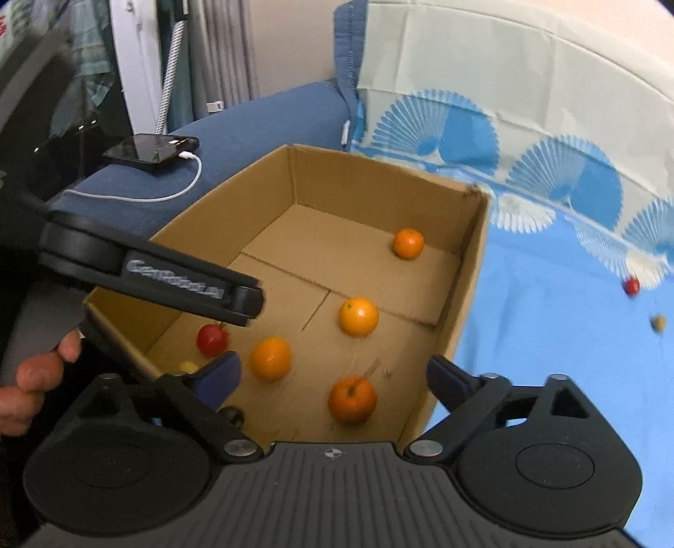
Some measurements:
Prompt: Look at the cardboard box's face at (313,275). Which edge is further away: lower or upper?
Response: the upper edge

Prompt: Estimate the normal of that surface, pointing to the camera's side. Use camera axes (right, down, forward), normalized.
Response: (-0.02, -0.70, -0.71)

